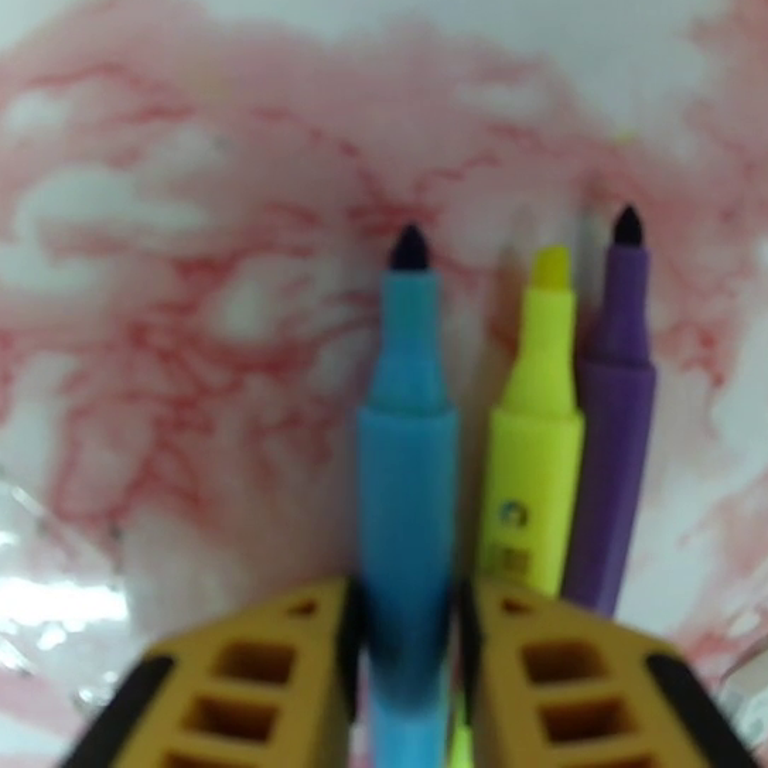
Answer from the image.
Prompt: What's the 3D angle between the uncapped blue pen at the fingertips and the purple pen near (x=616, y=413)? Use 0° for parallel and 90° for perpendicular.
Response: 4 deg.

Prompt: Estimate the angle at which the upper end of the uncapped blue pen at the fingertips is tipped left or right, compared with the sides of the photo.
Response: 0 deg.

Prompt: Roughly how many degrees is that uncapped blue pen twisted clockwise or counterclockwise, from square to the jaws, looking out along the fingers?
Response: 1 deg clockwise.

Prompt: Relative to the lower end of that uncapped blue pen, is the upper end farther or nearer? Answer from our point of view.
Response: Nearer.

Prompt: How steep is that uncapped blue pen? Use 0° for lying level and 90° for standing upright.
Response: 4 deg.

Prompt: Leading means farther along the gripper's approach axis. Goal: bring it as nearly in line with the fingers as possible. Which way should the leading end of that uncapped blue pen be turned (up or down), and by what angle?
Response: Turn it 67 deg down.

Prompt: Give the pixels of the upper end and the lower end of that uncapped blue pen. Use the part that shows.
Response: (x=408, y=226) and (x=406, y=767)

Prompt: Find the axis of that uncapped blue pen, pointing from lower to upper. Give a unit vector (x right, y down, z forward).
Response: x=0.00, y=-0.98, z=-0.18

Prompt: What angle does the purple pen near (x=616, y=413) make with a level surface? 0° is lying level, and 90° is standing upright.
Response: 6 deg.

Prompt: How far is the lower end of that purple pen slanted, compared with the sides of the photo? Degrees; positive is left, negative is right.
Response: 5

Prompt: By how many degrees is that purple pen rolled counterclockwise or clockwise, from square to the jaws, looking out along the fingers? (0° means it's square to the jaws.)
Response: 4 deg clockwise.

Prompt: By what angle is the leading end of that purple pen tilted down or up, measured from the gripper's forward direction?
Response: 63 deg up.

